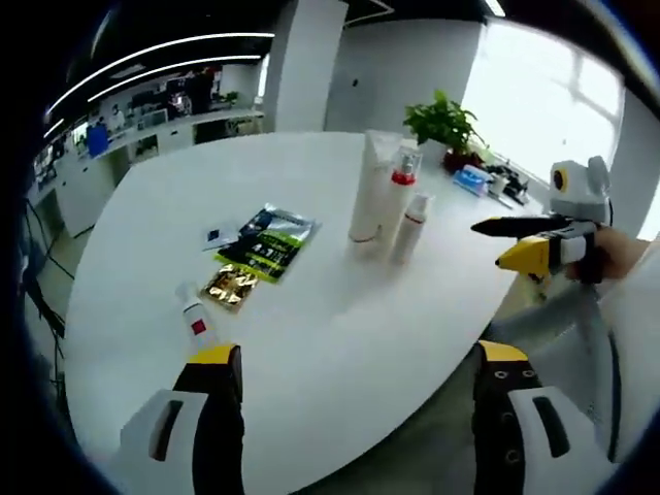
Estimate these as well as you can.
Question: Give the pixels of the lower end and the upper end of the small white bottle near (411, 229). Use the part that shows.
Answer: (397, 264) and (424, 193)

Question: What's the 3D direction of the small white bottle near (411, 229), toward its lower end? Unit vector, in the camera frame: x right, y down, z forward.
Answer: [-0.12, 0.78, 0.62]

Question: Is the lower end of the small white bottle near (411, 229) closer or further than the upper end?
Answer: Further.

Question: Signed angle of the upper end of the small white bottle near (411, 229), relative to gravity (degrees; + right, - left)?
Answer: 0

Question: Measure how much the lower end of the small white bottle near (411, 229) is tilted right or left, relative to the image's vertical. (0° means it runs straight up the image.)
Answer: Left by 21 degrees.

